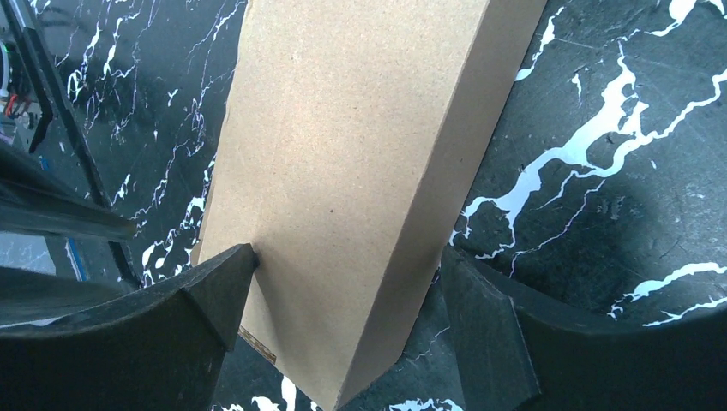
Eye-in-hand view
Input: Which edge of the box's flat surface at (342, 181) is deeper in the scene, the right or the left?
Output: left
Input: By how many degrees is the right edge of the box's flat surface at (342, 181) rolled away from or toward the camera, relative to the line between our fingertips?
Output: toward by 32°
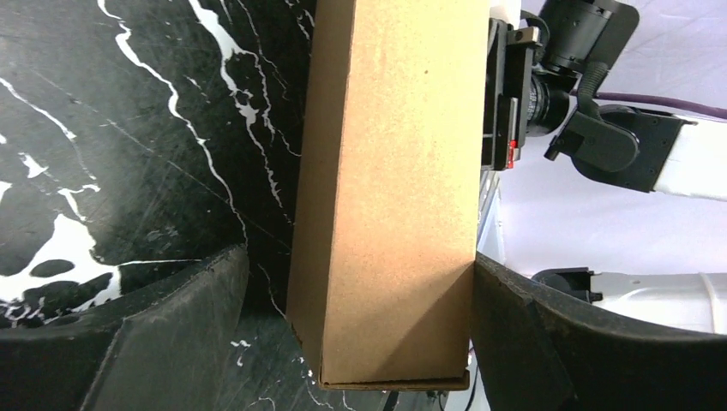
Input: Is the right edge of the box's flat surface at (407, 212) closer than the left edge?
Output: no
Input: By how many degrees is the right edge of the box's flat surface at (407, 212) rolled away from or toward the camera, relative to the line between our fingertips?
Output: away by 16°
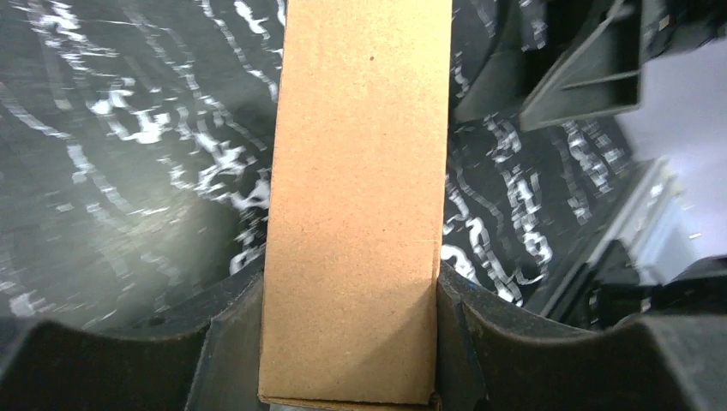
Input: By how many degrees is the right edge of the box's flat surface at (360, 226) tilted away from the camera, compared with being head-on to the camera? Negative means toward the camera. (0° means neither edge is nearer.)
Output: 0
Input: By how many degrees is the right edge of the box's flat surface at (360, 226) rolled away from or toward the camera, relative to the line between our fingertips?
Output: toward by 1°
